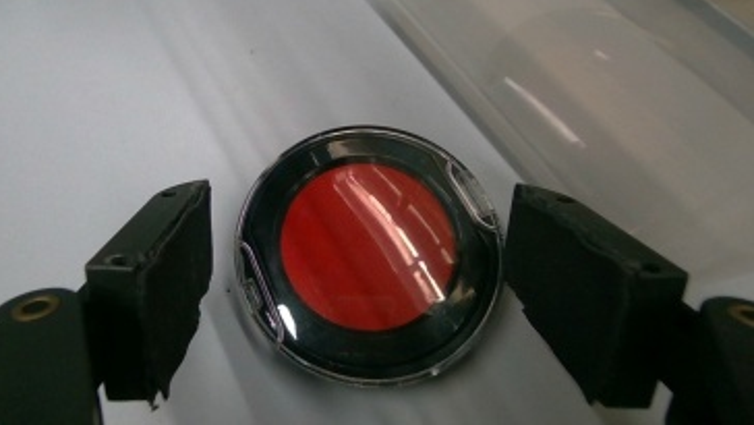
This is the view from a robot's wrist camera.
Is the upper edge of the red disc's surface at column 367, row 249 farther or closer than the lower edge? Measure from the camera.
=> farther
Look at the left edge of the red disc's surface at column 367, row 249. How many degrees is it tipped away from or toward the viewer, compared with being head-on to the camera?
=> toward by 5 degrees
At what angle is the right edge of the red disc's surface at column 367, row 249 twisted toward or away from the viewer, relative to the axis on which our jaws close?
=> toward by 2 degrees
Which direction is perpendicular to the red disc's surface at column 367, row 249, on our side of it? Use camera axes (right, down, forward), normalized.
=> x=0.10, y=-0.33, z=-0.94
